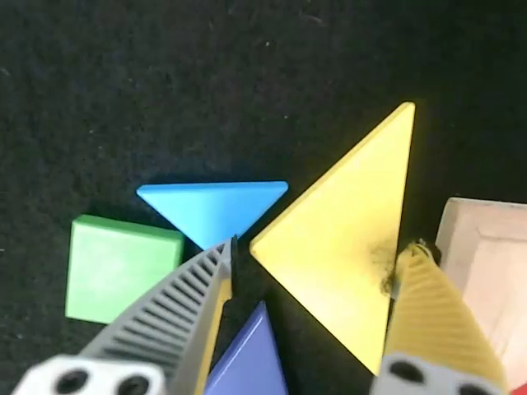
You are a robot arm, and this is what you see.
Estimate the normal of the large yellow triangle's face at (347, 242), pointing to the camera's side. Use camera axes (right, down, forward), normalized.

x=0.04, y=0.27, z=-0.96

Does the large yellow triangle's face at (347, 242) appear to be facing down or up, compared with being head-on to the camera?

down

